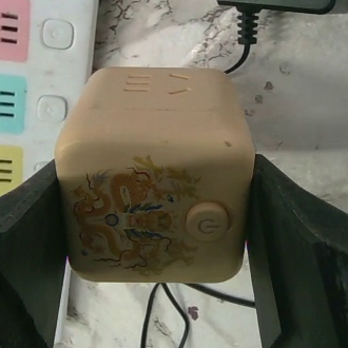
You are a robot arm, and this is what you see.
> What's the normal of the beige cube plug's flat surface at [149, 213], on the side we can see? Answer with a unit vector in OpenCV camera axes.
(-0.01, 0.52, -0.85)
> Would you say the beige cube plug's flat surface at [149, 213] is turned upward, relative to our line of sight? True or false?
false
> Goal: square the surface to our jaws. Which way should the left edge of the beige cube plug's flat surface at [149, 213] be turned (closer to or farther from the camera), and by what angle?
turn it 1 deg farther from the camera
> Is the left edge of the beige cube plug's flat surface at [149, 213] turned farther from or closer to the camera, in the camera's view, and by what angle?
4 deg farther
